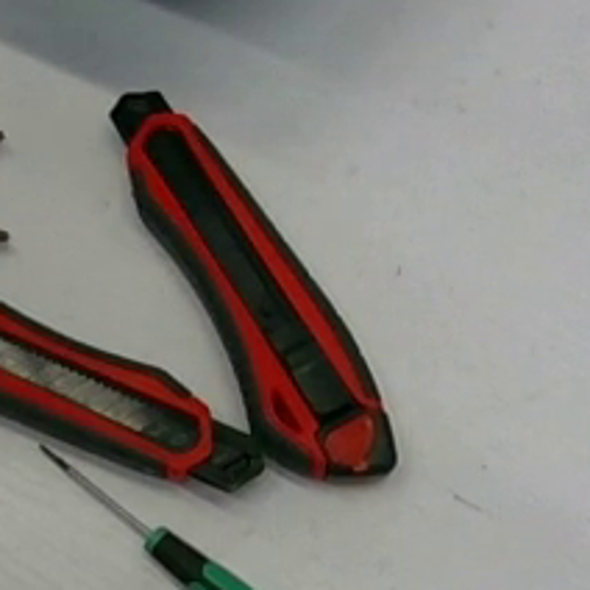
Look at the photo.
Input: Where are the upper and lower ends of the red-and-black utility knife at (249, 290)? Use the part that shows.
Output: (127, 93) and (368, 483)
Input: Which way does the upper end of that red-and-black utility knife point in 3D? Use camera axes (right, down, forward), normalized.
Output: x=-0.50, y=-0.77, z=0.39
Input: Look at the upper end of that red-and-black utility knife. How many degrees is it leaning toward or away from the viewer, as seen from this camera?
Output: 26° away from the viewer
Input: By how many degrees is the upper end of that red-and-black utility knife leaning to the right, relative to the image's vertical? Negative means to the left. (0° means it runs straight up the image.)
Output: -32
